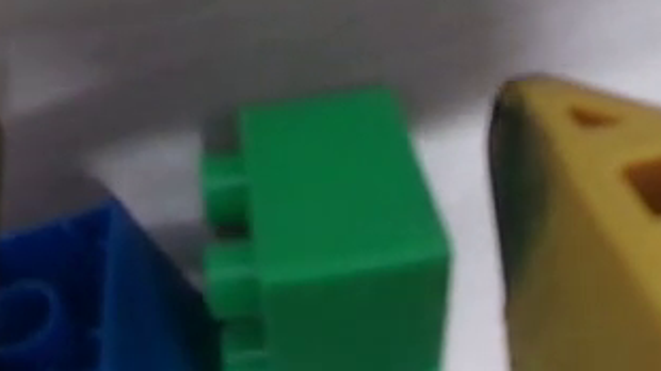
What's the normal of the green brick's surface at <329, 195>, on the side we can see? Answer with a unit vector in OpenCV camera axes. [-0.09, -0.76, -0.64]
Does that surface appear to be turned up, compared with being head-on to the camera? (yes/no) Yes.
